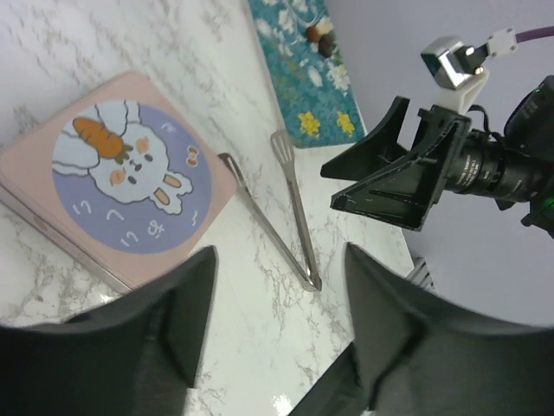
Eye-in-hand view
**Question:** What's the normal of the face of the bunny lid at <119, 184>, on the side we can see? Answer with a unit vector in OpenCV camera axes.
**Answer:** [0.67, -0.20, -0.71]

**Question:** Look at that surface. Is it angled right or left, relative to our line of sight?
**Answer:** Right.

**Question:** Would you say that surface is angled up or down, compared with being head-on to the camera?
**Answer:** Up.

